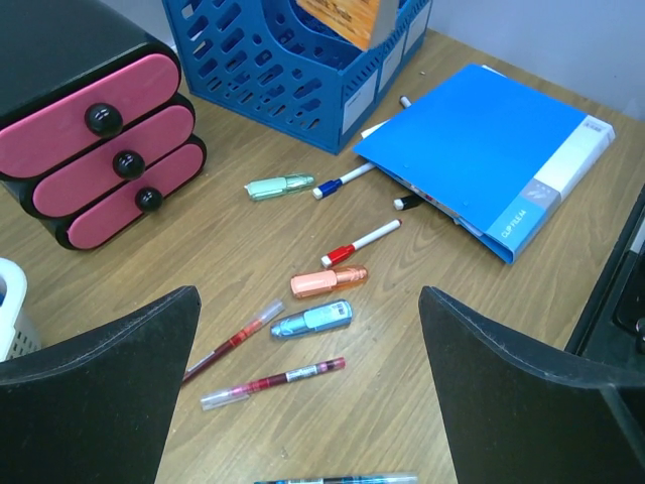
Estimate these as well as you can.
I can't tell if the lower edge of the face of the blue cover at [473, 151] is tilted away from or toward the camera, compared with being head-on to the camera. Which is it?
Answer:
toward
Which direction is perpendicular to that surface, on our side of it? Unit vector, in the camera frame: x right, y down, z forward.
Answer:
[0.05, -0.56, -0.83]
